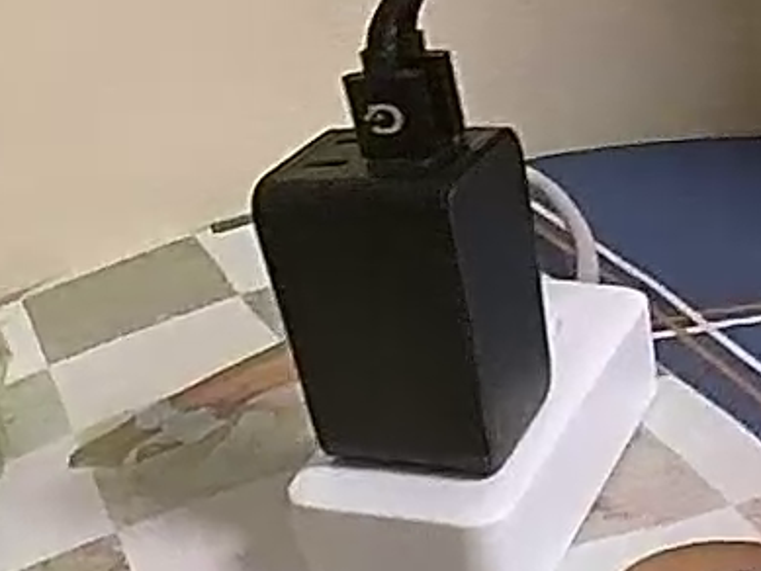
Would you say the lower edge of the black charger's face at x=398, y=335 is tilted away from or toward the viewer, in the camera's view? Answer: Away.
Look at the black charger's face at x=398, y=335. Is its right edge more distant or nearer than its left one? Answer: Nearer.
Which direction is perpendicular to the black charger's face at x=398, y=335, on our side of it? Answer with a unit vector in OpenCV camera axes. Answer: [-0.31, 0.45, -0.84]
